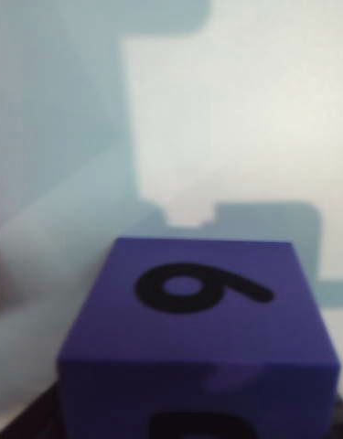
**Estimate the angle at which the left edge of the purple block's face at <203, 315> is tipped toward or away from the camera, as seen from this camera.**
3° toward the camera

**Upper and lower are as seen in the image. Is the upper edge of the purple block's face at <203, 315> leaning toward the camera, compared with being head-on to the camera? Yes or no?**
No

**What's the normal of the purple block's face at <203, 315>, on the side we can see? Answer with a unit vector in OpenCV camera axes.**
(0.01, -0.94, -0.33)

